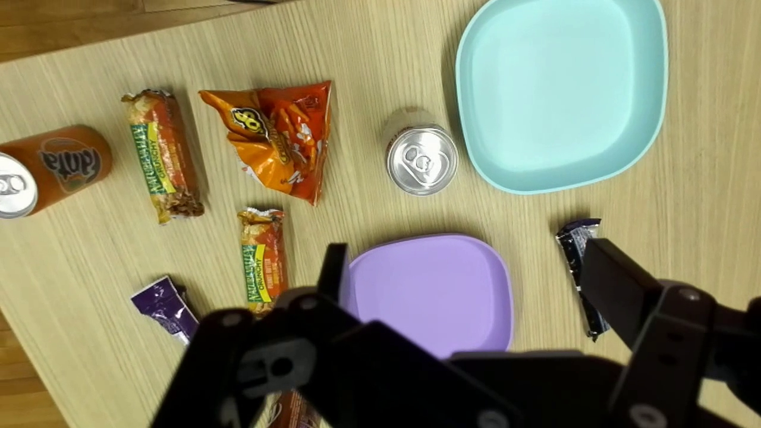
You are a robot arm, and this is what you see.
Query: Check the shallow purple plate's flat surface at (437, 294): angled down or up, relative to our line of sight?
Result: Down
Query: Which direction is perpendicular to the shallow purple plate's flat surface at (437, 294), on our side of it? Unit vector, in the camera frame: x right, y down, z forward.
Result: (0.02, 0.35, -0.94)
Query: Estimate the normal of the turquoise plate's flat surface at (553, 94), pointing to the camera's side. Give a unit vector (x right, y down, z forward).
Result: (0.01, 0.35, -0.94)
